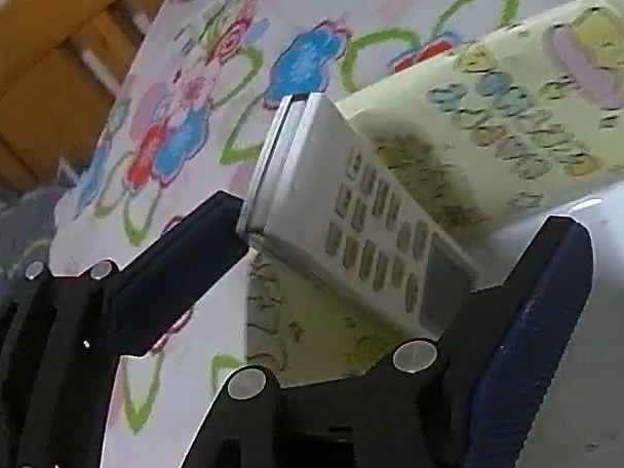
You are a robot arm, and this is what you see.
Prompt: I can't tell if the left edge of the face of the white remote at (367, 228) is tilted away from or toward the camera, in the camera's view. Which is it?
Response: toward

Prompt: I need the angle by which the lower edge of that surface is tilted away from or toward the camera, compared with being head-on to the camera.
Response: 0°

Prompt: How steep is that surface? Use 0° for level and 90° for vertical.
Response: 87°

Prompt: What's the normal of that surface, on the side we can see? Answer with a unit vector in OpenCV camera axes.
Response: (0.74, 0.02, -0.68)

